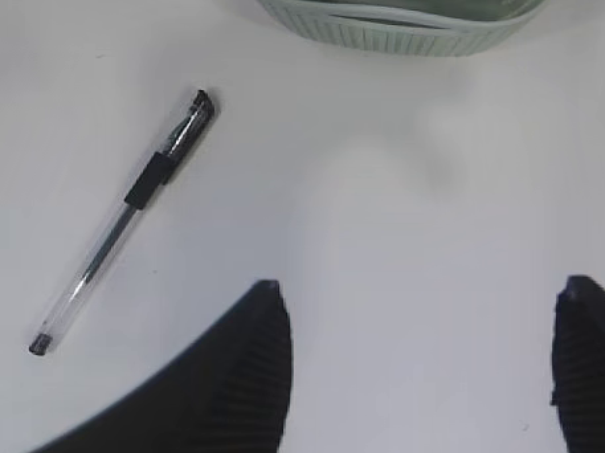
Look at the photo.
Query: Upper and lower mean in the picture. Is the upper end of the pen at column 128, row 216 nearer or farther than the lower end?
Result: nearer
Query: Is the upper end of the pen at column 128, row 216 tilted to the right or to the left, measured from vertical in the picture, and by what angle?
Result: 35° to the right
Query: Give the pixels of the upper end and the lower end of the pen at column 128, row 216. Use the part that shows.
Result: column 211, row 96 and column 33, row 353
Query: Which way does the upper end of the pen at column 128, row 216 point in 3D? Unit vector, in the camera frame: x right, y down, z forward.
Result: x=0.54, y=-0.84, z=-0.10
